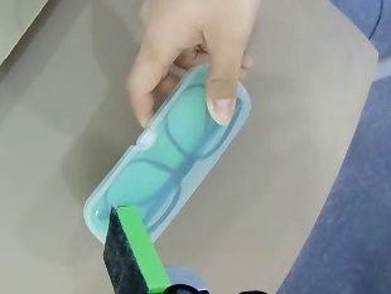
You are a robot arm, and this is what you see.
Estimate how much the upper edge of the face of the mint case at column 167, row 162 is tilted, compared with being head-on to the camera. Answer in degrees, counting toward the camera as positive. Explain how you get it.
Normal (right, down, forward): [0.33, 0.18, -0.93]
Result: 13
